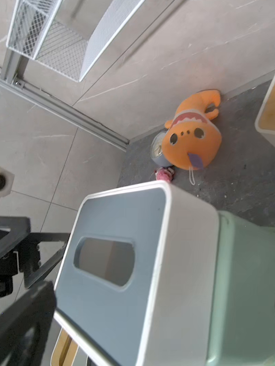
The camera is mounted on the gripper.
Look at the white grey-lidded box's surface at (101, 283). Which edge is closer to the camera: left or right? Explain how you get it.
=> Normal (right, down, forward): x=-0.79, y=-0.34, z=-0.51
Result: the right edge
